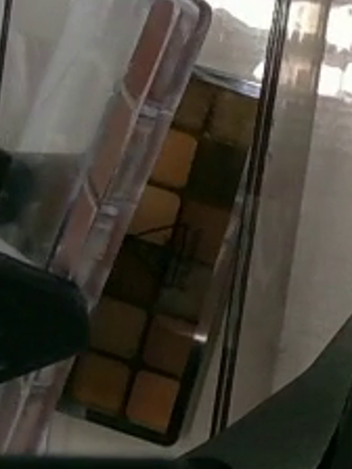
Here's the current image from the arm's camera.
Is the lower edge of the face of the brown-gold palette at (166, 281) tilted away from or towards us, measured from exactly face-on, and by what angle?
6° away from us.

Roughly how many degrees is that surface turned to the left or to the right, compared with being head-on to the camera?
21° to the left.

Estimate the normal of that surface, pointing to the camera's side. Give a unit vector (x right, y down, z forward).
x=-0.35, y=0.05, z=-0.93

